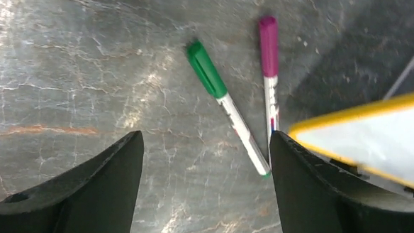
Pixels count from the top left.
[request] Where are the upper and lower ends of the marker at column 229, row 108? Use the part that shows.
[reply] column 189, row 43 and column 269, row 175
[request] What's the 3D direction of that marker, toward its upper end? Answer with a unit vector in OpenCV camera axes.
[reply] x=-0.44, y=-0.65, z=-0.62
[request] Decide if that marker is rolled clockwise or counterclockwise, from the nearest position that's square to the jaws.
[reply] CCW
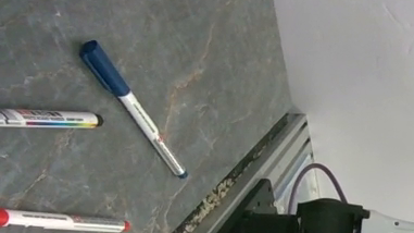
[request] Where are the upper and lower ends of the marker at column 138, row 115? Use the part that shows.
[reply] column 85, row 42 and column 183, row 178
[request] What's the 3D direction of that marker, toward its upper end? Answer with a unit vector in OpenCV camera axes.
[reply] x=-0.33, y=-0.71, z=-0.63
